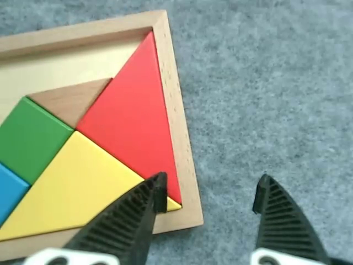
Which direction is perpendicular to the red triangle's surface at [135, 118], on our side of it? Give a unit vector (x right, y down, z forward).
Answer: x=-0.02, y=-0.16, z=-0.99
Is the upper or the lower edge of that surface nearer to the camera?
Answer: the lower edge
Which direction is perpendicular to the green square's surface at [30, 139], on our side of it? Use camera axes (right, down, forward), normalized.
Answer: x=-0.04, y=-0.15, z=-0.99
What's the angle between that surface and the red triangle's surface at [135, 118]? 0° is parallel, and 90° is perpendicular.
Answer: 1 deg
